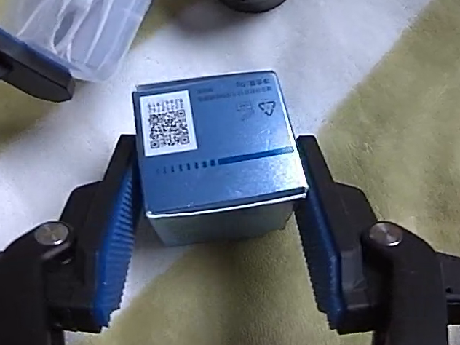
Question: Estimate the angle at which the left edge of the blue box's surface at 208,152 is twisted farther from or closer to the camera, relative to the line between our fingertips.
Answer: Farther by 2 deg

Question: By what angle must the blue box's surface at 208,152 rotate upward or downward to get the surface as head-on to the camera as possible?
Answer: Turn it down by 23 deg

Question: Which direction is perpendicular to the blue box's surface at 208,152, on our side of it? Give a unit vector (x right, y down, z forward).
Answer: [0.00, -0.35, -0.94]

